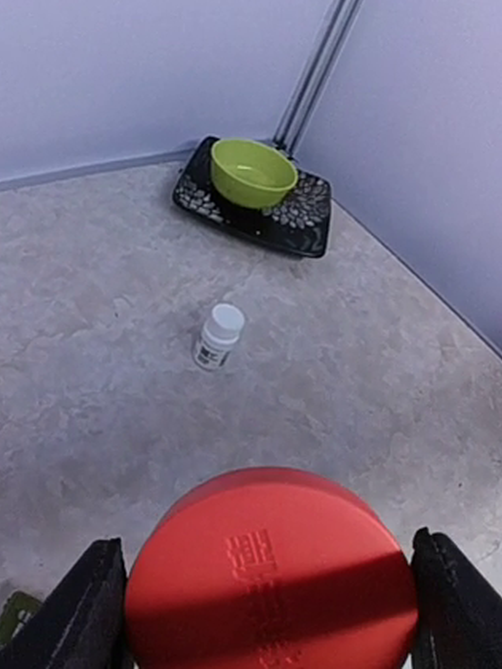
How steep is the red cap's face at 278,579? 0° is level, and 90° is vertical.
33 deg.
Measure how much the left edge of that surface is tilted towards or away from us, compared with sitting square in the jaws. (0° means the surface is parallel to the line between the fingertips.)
Towards by 1 deg.
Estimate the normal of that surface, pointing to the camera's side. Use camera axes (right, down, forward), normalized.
(-0.02, -0.28, -0.96)
